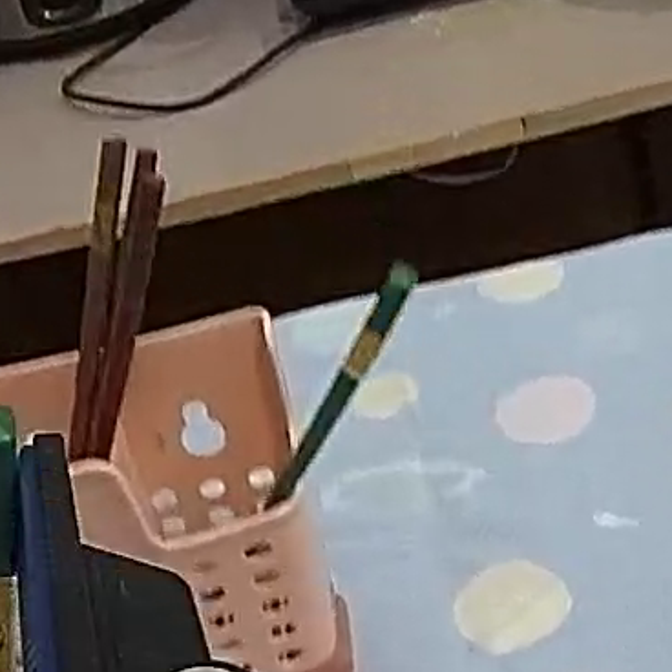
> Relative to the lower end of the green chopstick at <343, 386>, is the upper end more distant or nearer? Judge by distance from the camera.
Nearer.
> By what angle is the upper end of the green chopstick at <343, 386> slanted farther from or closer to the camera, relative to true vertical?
Closer to the camera by 22 degrees.
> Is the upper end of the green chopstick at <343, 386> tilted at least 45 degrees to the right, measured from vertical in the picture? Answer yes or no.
No.
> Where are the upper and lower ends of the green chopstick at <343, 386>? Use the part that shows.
<410, 265> and <272, 506>
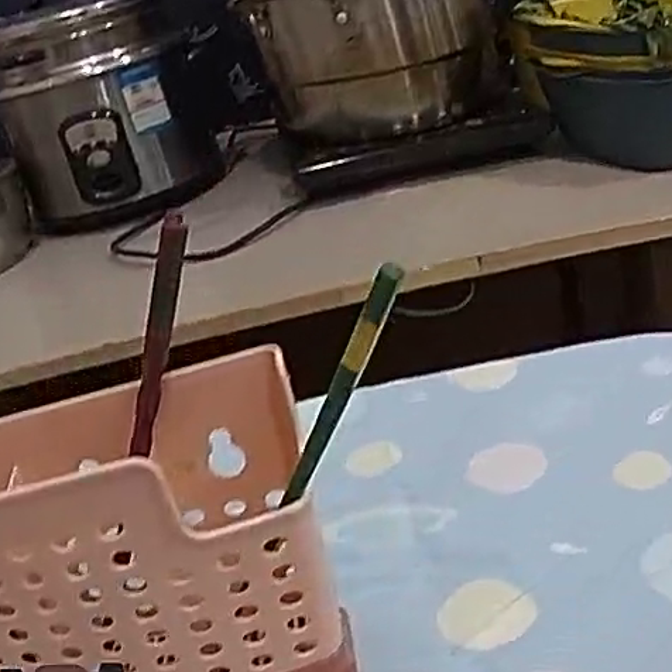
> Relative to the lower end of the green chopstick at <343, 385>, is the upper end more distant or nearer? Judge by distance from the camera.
Nearer.
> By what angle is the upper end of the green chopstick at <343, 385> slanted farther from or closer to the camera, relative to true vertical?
Closer to the camera by 20 degrees.
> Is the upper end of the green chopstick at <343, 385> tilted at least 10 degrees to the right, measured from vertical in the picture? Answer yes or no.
Yes.
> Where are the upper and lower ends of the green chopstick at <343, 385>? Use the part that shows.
<395, 263> and <287, 507>
